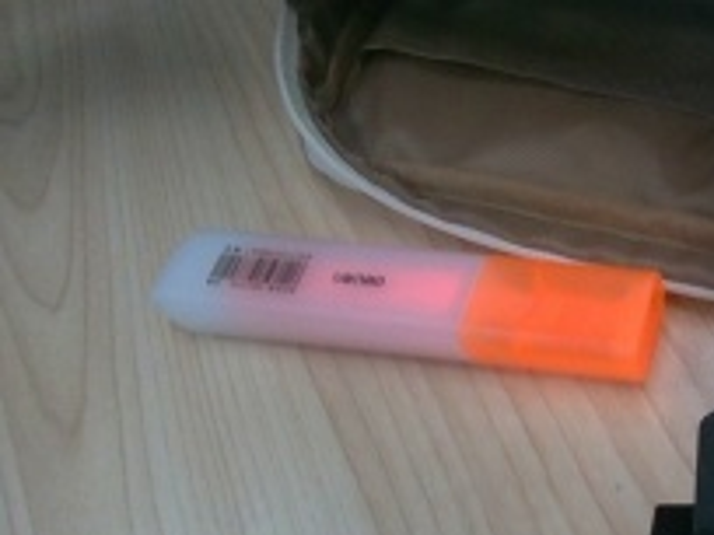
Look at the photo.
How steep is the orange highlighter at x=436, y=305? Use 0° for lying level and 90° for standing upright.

1 degree

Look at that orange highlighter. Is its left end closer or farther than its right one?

farther

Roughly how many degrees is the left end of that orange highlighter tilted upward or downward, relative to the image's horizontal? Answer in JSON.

{"direction": "up", "degrees": 7}

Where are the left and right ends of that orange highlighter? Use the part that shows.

x=156, y=271 and x=661, y=331

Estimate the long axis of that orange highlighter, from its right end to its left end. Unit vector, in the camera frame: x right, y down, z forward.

[-0.80, -0.06, 0.60]

